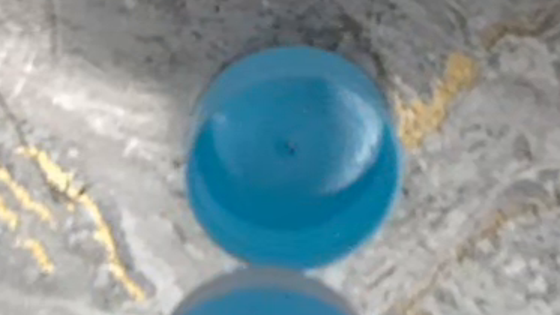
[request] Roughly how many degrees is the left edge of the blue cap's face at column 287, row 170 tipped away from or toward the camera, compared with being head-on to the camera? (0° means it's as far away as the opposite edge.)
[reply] 1 degree toward
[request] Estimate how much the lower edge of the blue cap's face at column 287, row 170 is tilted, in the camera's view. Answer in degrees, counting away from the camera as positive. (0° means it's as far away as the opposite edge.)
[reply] 22
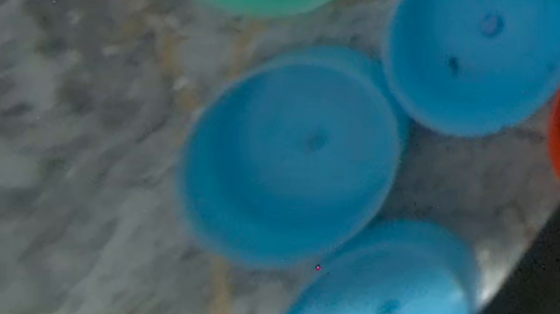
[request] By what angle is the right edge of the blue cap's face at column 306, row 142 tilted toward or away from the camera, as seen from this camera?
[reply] 20 degrees toward
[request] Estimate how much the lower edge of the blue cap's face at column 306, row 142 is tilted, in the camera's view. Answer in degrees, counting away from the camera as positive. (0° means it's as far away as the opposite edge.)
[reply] 26
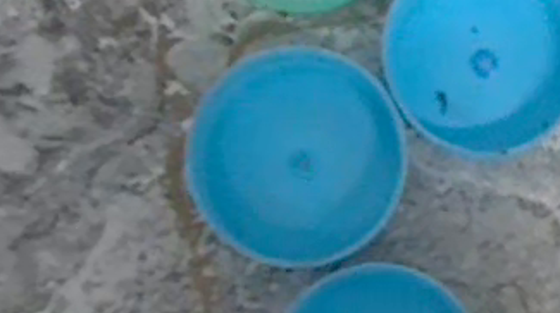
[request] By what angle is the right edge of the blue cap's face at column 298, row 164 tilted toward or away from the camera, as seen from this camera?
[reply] 5 degrees toward
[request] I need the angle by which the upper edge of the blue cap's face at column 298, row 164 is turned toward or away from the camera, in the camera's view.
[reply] 9 degrees away
